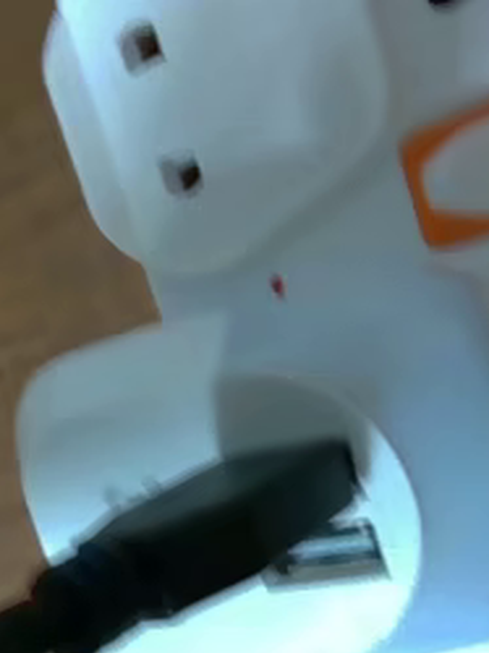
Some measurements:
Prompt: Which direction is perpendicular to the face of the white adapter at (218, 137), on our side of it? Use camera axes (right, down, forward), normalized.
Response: (-0.40, 0.16, -0.90)

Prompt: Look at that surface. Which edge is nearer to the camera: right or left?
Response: right

